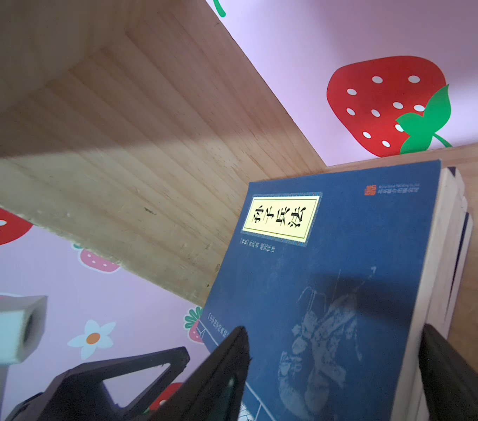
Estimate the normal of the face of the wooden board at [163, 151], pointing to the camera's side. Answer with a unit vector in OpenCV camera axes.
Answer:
x=0.42, y=0.00, z=-0.91
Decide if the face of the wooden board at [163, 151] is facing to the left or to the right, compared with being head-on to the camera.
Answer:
Right.
